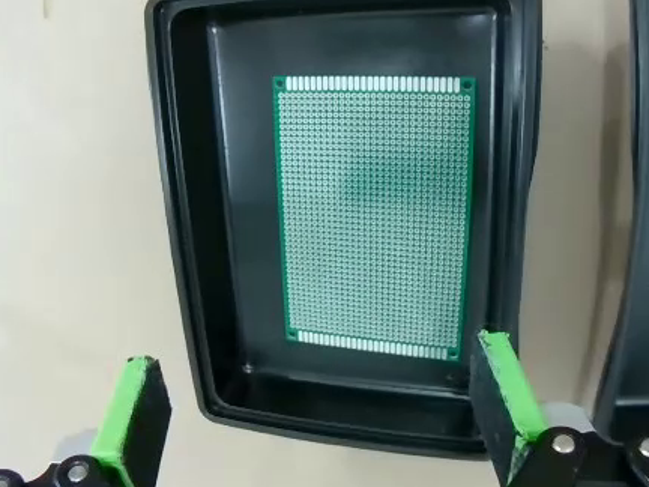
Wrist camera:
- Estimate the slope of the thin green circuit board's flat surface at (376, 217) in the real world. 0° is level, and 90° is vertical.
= 0°.
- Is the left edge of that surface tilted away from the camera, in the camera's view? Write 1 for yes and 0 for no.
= 1
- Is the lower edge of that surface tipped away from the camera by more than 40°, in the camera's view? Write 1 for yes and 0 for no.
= 0
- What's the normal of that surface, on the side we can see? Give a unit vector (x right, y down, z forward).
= x=-0.29, y=0.35, z=-0.89
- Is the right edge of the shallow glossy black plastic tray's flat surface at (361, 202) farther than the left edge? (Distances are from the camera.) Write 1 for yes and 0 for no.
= 0
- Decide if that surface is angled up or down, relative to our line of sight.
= Down.
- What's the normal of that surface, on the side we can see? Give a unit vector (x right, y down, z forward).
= x=-0.28, y=0.35, z=-0.89
